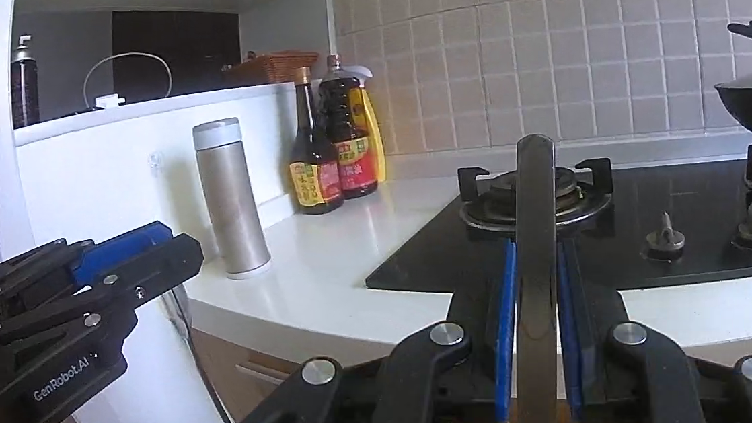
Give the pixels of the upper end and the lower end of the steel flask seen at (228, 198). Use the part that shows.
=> (216, 120) and (248, 274)
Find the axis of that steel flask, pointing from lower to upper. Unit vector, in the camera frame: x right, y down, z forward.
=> [-0.16, -0.95, -0.26]
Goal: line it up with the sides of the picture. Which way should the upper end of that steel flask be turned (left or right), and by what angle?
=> Turn it right by 12°
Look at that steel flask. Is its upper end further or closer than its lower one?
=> Closer
